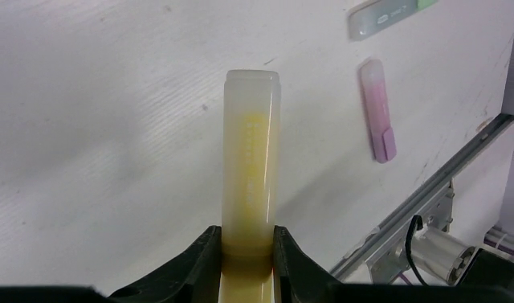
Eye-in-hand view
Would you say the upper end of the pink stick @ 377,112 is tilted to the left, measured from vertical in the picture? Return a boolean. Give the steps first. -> Ends: upper 369,60; lower 385,163
Result: true
